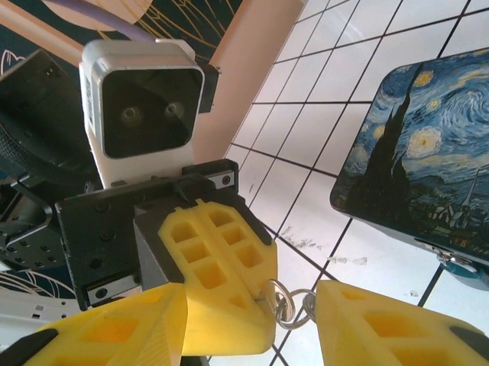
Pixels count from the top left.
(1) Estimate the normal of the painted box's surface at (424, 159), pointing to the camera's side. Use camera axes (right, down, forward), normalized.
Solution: x=-0.80, y=-0.40, z=-0.45
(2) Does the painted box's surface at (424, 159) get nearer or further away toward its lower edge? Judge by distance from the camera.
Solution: nearer
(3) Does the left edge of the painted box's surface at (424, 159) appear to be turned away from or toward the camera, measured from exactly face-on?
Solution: away
